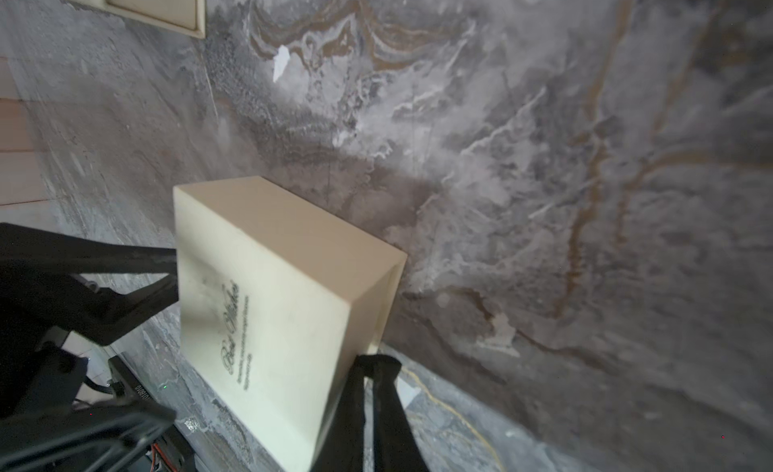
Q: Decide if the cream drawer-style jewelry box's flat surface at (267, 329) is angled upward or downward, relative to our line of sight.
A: downward
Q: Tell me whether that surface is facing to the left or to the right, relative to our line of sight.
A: to the left
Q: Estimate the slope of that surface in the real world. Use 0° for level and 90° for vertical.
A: 2 degrees
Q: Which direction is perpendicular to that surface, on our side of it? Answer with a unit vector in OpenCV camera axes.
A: x=-0.45, y=0.23, z=-0.86
